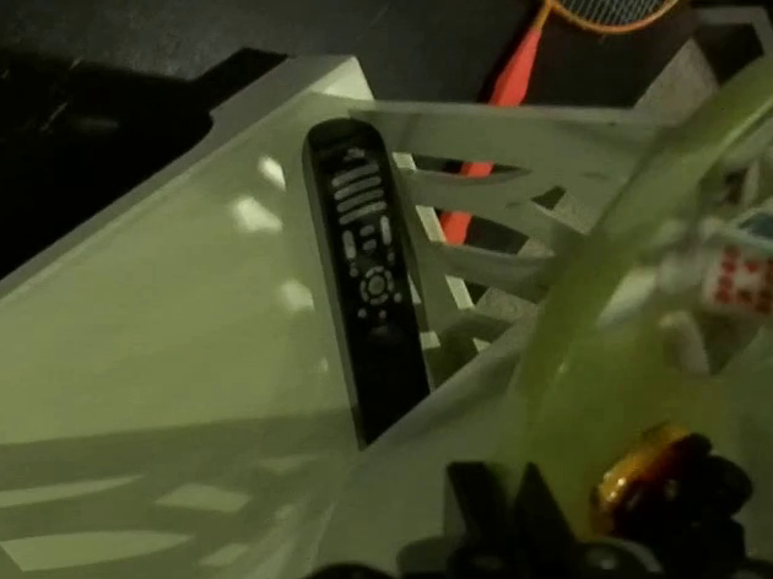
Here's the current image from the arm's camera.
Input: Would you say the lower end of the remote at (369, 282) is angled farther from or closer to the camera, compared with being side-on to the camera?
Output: Farther from the camera.
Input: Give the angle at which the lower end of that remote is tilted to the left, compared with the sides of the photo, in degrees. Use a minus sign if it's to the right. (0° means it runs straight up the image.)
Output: -11
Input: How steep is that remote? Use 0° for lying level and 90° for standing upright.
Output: 0°.
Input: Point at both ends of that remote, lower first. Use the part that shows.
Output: (400, 438) and (337, 118)
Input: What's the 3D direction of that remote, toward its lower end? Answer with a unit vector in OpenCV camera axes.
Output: [0.18, 0.92, 0.34]
